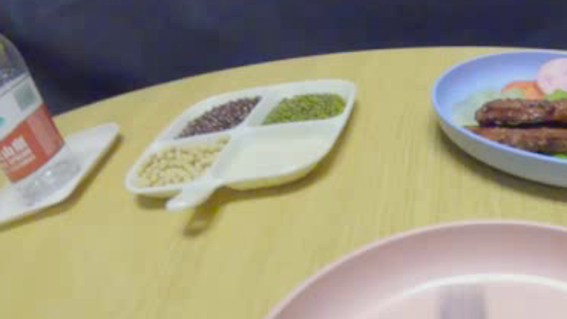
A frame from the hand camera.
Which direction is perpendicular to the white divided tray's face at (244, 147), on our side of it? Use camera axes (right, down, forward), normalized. (-0.21, -0.83, -0.52)
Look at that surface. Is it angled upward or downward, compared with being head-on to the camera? Upward.
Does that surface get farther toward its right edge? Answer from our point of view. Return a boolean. False
